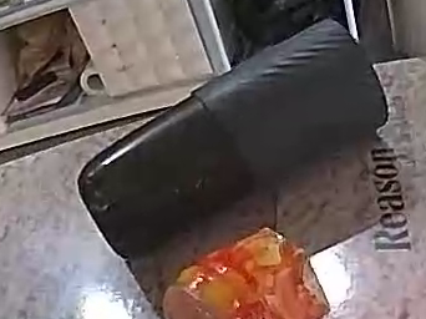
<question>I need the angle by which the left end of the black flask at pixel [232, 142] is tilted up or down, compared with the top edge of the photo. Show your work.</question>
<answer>Ends: left [99, 231]; right [371, 61]
Result: 32° down</answer>
